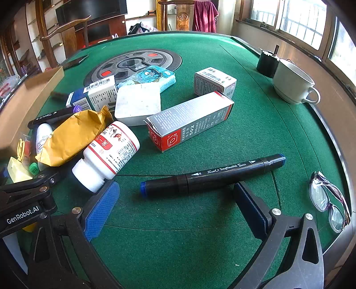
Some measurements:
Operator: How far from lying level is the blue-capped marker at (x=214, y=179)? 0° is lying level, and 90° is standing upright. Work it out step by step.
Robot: Ends: left (x=140, y=192); right (x=285, y=157)
Axis, right to left (right, down, forward): [-0.98, 0.16, -0.10]
Up: [0.01, -0.55, -0.83]
Result: 1 degree
